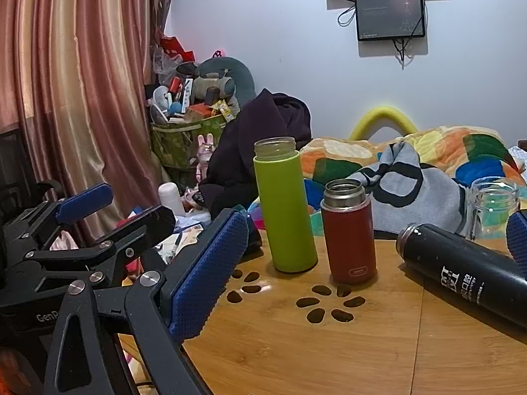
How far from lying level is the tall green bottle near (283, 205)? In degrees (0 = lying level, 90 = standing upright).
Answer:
88°
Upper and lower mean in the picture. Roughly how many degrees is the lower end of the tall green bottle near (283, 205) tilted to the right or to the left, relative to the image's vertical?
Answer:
To the right by 11°
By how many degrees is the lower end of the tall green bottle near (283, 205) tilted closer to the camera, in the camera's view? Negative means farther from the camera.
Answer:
-23
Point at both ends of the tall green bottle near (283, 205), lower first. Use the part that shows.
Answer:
(298, 272) and (272, 138)
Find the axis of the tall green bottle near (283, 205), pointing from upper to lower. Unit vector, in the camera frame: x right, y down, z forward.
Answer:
x=0.18, y=0.92, z=0.34
